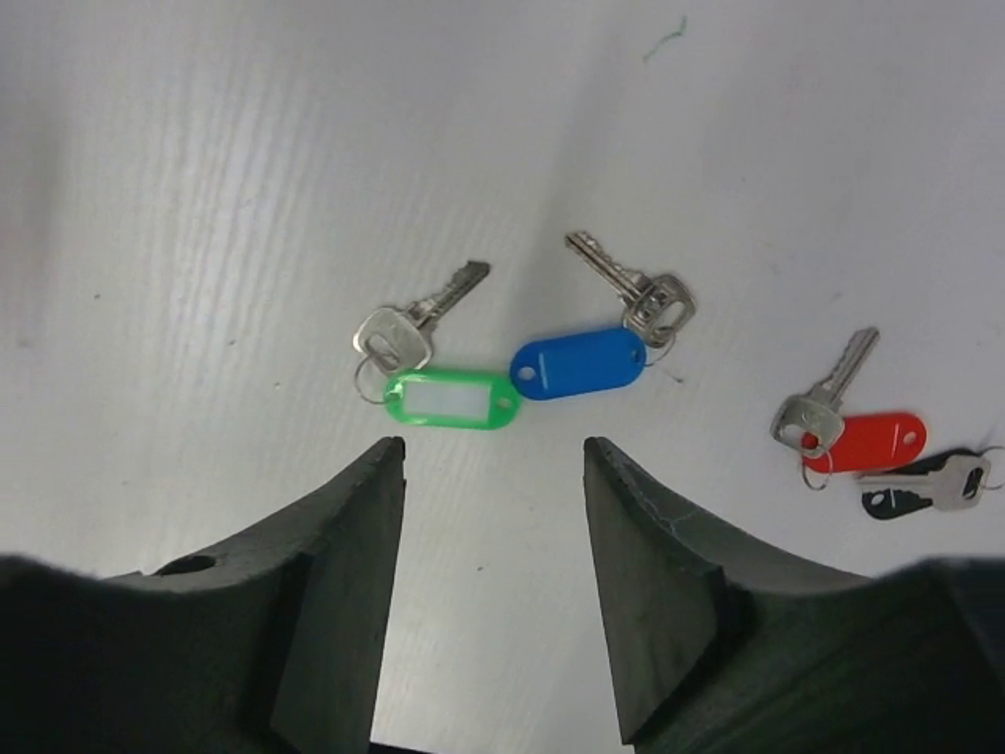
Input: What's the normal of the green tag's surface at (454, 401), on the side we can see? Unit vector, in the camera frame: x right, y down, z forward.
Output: (0.06, 0.37, -0.93)
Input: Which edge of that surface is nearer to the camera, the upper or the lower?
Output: Upper.
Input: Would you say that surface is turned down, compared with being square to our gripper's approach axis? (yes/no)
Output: No.
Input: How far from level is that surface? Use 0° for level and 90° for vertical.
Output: 2°.
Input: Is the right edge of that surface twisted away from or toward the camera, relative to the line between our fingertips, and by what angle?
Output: Away by 3°.
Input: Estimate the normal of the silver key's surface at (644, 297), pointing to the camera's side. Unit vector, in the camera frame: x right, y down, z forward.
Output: (0.06, 0.31, -0.95)
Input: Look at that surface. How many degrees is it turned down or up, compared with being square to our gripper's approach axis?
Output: Up by 32°.
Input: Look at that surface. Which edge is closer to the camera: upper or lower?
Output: Upper.
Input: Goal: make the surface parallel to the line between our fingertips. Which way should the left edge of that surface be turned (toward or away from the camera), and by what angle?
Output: Turn it away from the camera by 3°.
